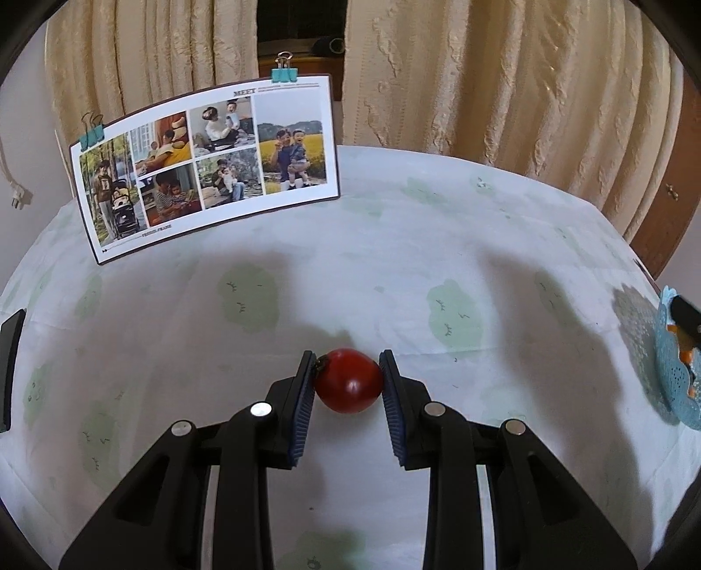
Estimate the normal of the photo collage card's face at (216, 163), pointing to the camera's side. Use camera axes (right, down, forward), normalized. [0.39, 0.45, -0.80]
